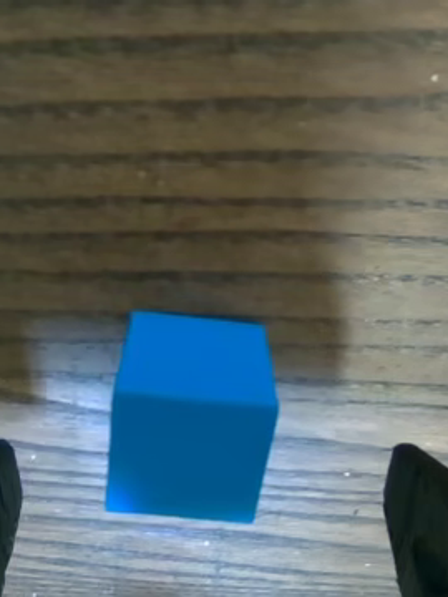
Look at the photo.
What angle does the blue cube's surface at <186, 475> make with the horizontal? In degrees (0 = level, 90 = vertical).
2 deg
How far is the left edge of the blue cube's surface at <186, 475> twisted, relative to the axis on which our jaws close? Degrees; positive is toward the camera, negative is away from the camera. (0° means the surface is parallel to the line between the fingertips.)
2
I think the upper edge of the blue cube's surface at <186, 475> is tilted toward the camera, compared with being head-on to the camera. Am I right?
yes
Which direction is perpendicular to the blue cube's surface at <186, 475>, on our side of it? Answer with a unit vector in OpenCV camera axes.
[0.05, 0.35, -0.94]
